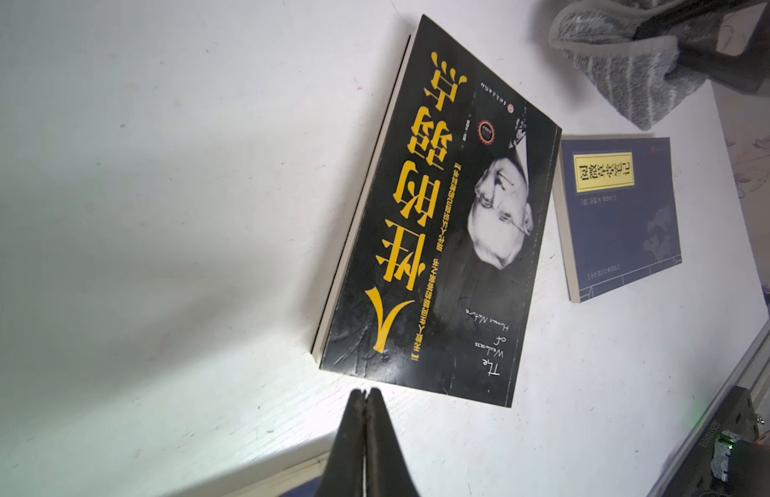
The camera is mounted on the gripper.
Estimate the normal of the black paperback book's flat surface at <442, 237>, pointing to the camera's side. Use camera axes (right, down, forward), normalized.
(0.46, -0.04, -0.89)
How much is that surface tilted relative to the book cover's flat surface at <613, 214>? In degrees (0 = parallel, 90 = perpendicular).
1°
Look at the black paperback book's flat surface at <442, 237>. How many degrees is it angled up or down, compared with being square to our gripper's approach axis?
29° up
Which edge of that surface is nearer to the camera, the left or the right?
left
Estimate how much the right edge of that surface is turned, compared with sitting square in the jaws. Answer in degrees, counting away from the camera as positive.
24
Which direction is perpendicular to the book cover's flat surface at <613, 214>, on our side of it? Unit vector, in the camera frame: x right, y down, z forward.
(0.44, -0.03, -0.90)
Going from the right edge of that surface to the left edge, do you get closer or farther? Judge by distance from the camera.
closer
